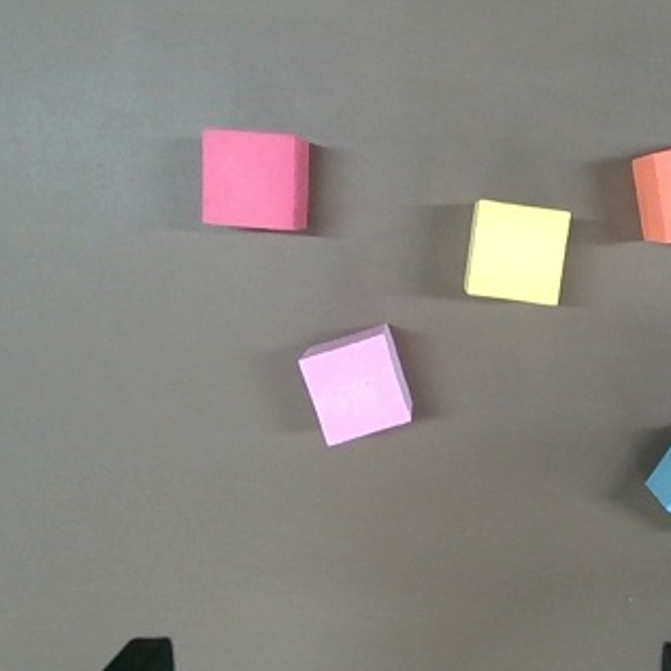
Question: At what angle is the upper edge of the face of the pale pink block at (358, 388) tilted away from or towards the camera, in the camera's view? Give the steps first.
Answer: Normal (right, down, forward): x=-0.10, y=0.13, z=-0.99
Result: 11° towards the camera

